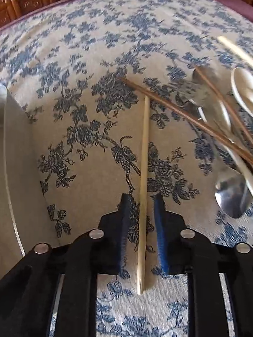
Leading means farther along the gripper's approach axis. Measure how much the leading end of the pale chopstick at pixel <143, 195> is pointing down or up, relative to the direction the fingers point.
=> Up by 49 deg
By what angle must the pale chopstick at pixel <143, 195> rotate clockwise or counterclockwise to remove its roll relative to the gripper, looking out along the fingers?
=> Turn it counterclockwise by 3 deg
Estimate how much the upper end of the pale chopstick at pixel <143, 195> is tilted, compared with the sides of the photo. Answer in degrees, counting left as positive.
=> -2
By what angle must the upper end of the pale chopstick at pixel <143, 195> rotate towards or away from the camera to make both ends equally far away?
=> Turn it towards the camera by 17 deg
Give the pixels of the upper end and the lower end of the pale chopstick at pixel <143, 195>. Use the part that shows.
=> <146, 95> and <140, 294>
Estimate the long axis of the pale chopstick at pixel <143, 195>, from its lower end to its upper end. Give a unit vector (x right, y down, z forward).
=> [0.07, -0.93, 0.35]
